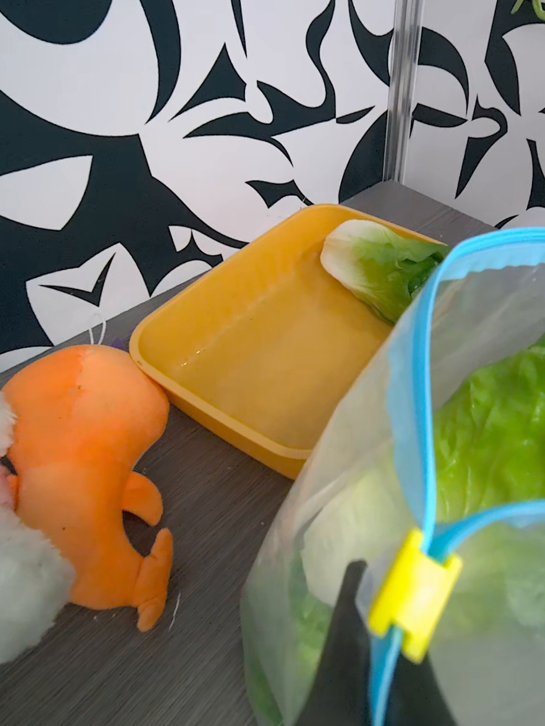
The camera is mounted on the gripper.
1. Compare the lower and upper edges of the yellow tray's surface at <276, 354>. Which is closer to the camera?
lower
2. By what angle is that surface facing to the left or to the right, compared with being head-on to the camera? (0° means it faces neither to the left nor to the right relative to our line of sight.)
left by 6 degrees
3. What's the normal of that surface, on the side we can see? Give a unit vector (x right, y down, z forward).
x=-0.09, y=-0.68, z=-0.73
